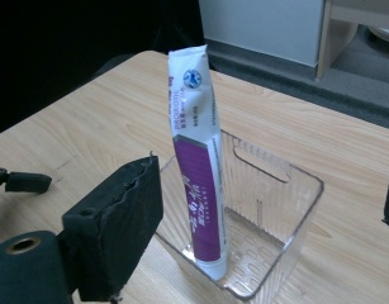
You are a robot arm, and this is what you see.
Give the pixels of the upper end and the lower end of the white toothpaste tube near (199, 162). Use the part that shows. (186, 46) and (213, 280)
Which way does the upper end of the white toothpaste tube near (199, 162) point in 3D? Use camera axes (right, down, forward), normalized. (-0.11, -0.96, -0.27)
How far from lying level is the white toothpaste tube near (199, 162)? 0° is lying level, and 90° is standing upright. 59 degrees
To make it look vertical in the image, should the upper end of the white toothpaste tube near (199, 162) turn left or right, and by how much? turn it right by 6 degrees
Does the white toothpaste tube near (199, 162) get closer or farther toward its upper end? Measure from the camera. closer
